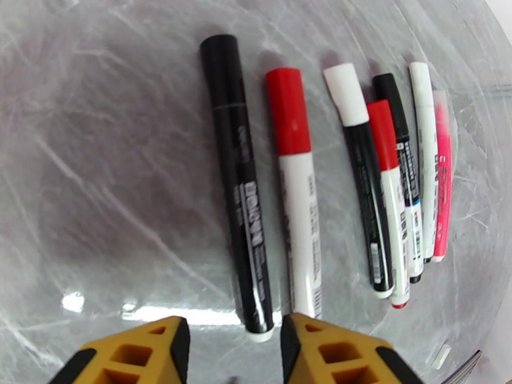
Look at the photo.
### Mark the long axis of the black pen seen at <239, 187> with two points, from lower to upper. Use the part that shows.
<260, 339> and <219, 34>

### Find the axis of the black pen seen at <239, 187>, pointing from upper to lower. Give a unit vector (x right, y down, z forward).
x=0.12, y=0.97, z=0.20

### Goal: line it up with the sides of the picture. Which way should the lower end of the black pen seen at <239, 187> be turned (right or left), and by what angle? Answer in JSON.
{"turn": "left", "degrees": 8}

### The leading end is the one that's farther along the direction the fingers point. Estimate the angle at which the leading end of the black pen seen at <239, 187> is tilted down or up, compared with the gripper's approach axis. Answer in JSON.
{"direction": "up", "degrees": 73}

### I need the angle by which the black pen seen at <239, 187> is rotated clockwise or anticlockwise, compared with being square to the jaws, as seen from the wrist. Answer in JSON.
{"direction": "anticlockwise", "degrees": 8}

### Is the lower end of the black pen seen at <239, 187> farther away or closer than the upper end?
farther away

